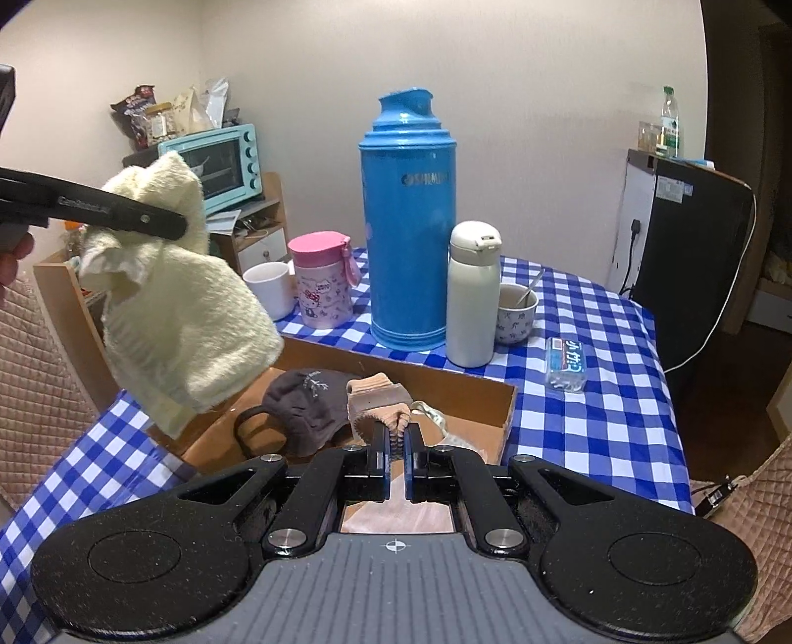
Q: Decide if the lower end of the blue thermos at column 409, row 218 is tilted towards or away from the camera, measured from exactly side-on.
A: away from the camera
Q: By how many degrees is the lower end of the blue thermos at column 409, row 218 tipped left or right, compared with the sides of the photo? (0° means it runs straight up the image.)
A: 0°
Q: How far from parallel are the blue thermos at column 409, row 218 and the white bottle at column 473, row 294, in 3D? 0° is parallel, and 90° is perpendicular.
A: 3°
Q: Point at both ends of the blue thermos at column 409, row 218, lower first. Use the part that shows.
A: column 407, row 351 and column 409, row 87
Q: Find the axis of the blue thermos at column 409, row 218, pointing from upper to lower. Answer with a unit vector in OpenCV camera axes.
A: x=0.00, y=0.87, z=0.49
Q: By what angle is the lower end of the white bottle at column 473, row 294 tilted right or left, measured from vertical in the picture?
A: 4° left
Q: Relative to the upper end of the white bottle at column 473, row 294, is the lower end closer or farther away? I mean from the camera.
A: farther away
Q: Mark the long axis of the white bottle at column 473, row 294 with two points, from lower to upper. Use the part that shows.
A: column 468, row 368 and column 477, row 221
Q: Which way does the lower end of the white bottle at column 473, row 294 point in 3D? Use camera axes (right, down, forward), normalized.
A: x=0.04, y=0.86, z=0.51
